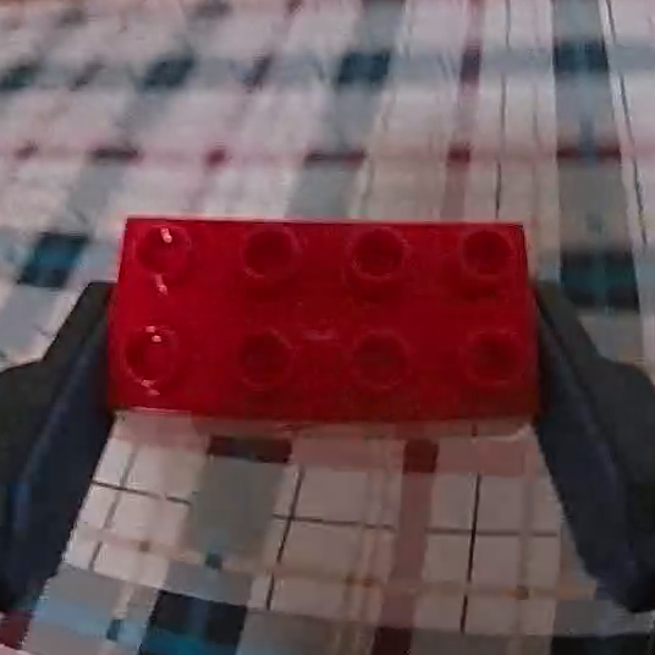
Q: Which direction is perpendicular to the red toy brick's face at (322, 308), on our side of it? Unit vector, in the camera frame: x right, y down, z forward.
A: (0.01, -0.25, -0.97)
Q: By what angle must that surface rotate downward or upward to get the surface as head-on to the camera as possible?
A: Turn it 16 deg down.
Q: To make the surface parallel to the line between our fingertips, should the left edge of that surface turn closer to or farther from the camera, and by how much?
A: Turn it 1 deg closer to the camera.
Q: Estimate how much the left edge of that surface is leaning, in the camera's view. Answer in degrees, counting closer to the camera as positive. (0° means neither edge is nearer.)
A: 0
